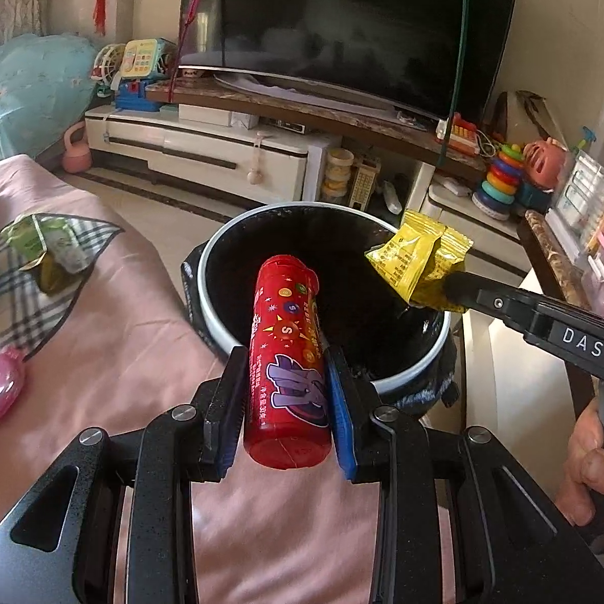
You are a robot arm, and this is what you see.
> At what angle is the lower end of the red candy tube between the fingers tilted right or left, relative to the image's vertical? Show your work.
Ends: lower (288, 469); upper (286, 255)
Result: 1° right
